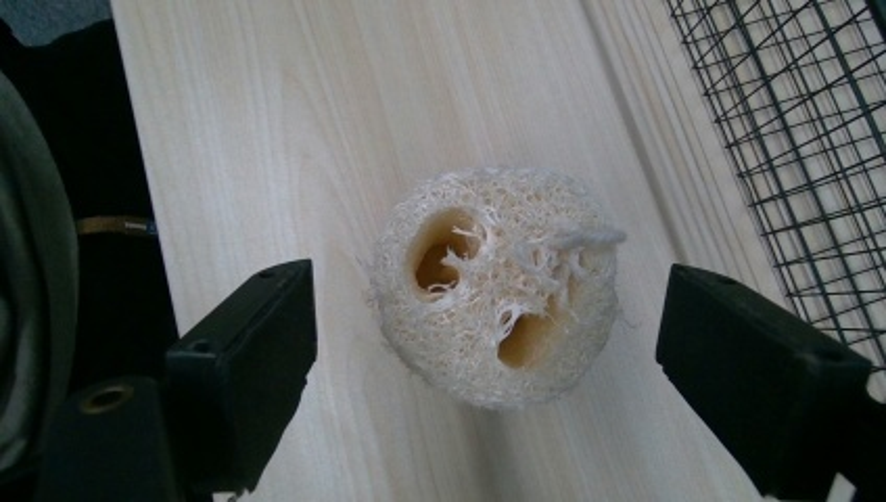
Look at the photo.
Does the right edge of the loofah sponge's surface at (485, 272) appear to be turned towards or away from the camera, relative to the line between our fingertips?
towards

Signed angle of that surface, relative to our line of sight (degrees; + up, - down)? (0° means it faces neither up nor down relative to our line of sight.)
-3

